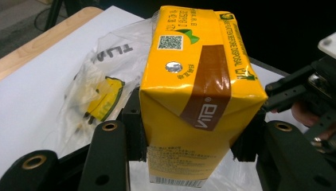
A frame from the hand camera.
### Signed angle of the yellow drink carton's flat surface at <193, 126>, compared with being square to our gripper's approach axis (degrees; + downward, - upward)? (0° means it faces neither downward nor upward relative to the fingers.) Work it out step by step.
Normal (right, down, forward): [-0.07, 0.72, -0.69]
Fingers: [0.00, -0.30, 0.95]
Result: 29

